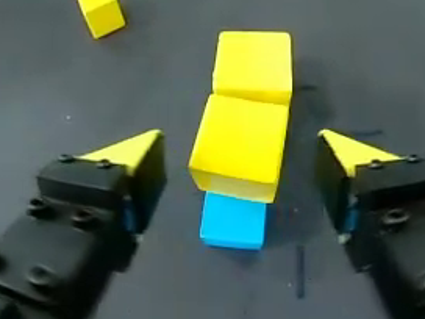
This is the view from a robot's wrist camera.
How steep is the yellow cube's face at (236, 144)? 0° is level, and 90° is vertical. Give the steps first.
Normal (right, down, forward): x=-0.14, y=-0.35, z=-0.93
Up: x=-0.10, y=-0.36, z=-0.93
Result: 2°

